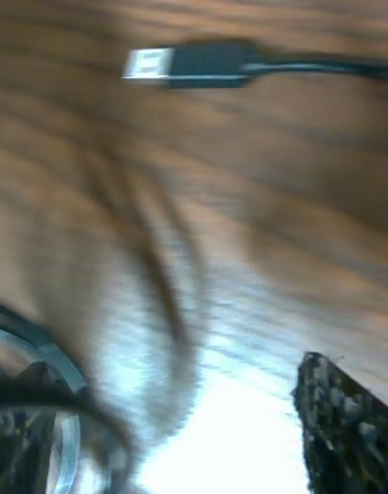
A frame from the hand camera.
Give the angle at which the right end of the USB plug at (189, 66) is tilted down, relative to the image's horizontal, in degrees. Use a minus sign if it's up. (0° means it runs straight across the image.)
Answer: -2
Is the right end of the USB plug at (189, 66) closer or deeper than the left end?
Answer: closer
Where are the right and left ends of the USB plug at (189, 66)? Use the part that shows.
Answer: (256, 64) and (123, 68)
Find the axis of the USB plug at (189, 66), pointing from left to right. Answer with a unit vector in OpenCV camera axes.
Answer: [0.94, 0.13, -0.33]
